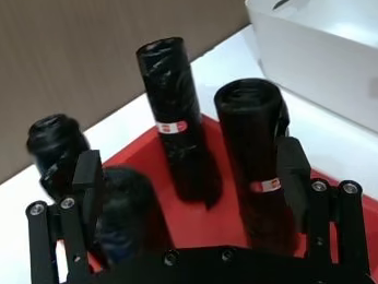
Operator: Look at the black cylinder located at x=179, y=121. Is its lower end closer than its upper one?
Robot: no
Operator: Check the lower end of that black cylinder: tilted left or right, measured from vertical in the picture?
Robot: right
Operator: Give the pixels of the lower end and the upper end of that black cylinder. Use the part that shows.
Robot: x=203, y=208 and x=157, y=40
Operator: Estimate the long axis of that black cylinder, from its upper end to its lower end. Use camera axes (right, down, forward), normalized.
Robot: (0.22, 0.80, 0.56)
